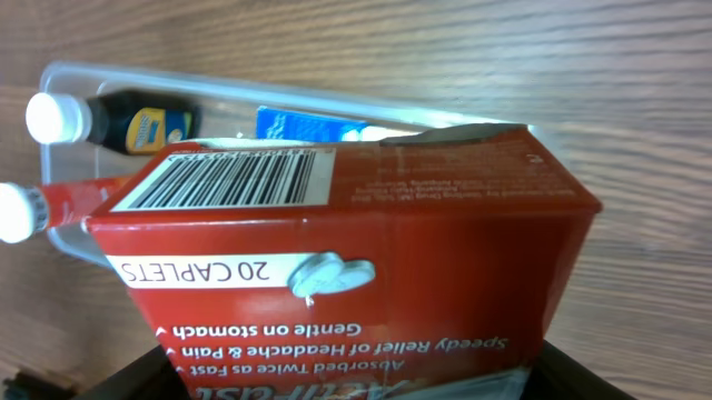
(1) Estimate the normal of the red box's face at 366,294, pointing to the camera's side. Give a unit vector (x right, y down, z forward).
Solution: x=0.01, y=0.50, z=-0.87
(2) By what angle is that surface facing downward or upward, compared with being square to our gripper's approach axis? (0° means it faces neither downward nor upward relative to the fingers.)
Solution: Down by 5 degrees
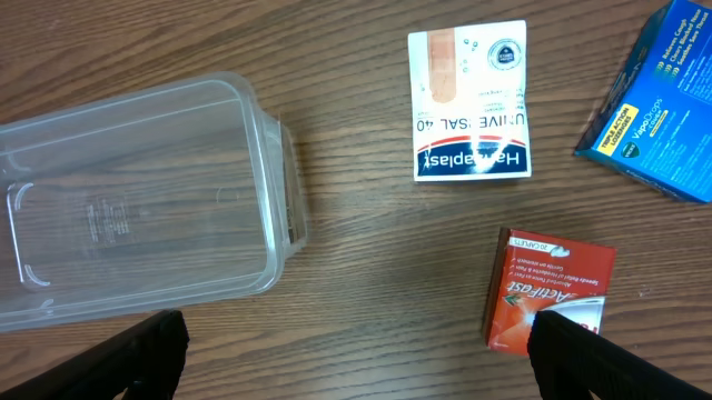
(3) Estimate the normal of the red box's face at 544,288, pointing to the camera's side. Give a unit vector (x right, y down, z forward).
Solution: x=-0.17, y=0.03, z=-0.99
